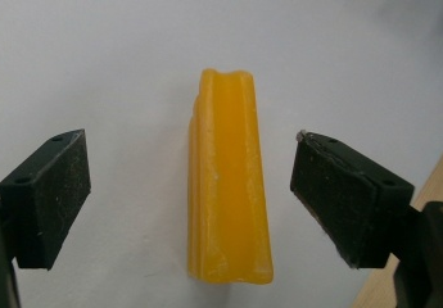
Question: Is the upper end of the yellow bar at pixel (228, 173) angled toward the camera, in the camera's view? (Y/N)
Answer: N

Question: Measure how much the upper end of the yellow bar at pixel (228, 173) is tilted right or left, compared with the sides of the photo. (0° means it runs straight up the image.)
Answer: 1° left

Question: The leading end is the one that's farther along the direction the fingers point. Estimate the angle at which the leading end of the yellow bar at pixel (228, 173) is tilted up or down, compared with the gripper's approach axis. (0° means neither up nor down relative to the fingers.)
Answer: 51° up

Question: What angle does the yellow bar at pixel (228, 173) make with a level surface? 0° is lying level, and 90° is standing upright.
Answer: 1°

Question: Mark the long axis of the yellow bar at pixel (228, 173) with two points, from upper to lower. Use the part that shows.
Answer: (226, 68) and (229, 282)

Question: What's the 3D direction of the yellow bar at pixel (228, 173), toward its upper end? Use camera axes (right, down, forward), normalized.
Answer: (-0.01, -0.93, 0.36)

